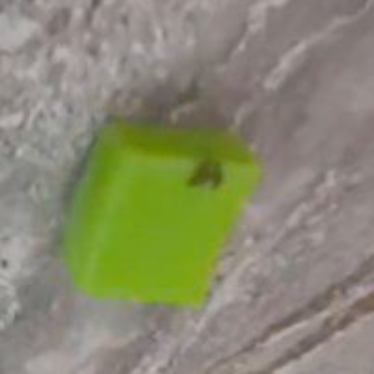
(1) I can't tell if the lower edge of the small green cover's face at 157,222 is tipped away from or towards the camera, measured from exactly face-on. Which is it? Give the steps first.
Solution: Normal (right, down, forward): [0.34, 0.54, -0.77]
Result: Away
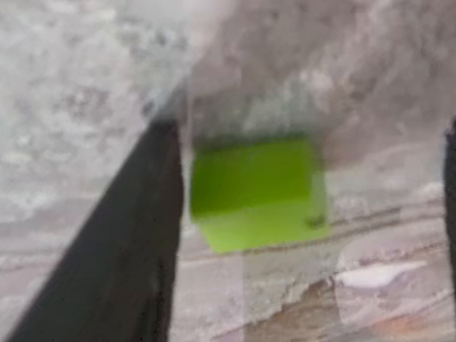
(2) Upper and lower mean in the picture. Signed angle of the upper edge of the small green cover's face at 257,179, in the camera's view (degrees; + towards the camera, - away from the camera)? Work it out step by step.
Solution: Normal (right, down, forward): [-0.21, -0.09, -0.97]
Result: -5
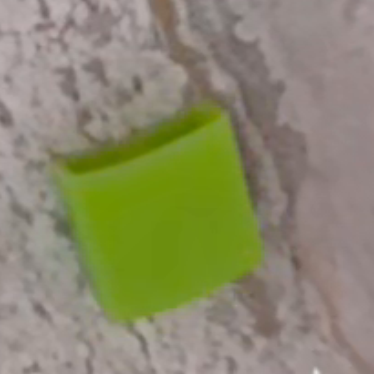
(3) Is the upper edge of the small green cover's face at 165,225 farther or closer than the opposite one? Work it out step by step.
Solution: Normal (right, down, forward): [0.31, 0.27, -0.91]
Result: Closer
